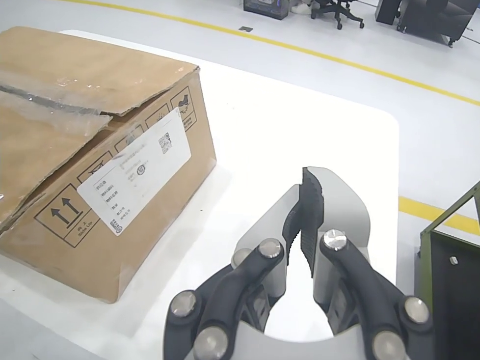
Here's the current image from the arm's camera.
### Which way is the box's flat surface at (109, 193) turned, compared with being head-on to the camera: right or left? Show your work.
Normal (right, down, forward): (0.89, 0.30, -0.34)
Result: right

